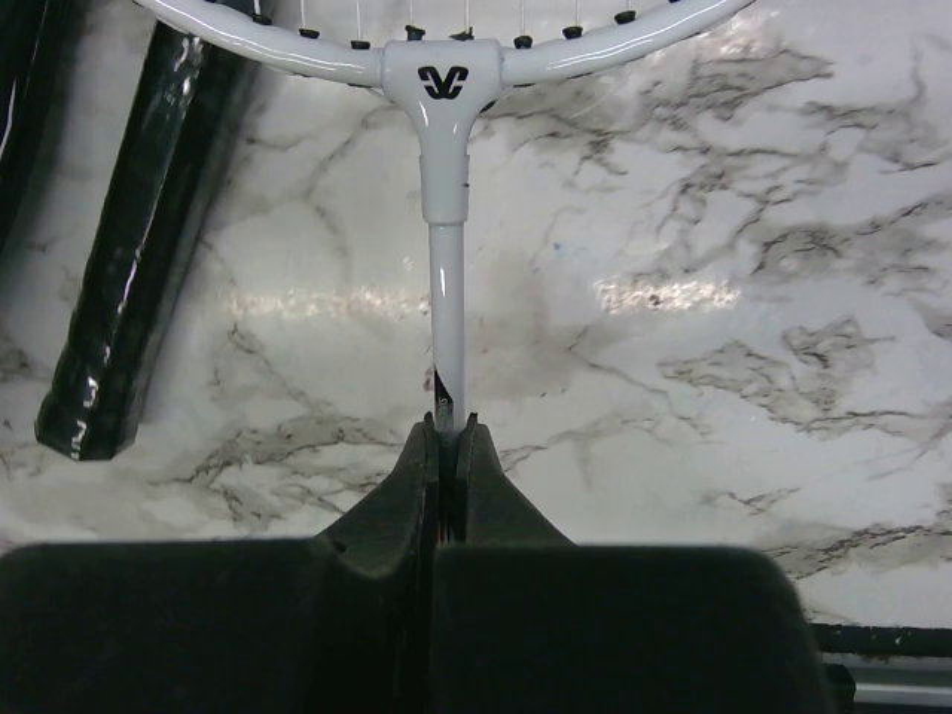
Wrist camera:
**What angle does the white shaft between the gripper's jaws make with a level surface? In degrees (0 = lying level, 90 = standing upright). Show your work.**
Ends: upper (x=445, y=225); lower (x=452, y=432)
Axis, lower to upper (right, down, forward): x=-0.01, y=-0.88, z=-0.48
Up: x=-0.07, y=0.37, z=-0.92
Result: 7 degrees

